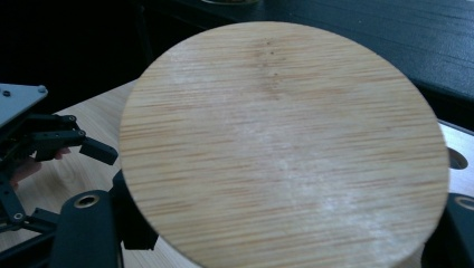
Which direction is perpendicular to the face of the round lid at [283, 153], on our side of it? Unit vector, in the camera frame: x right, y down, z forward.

x=0.04, y=-0.50, z=-0.86

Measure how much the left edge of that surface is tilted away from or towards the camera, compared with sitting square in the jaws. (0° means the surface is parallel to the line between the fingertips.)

2 deg towards the camera

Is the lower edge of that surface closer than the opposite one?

Yes

